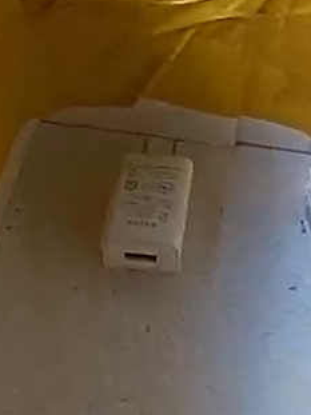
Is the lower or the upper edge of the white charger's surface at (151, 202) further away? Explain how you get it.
Normal (right, down, forward): (0.01, -0.55, -0.84)
Result: The upper edge.
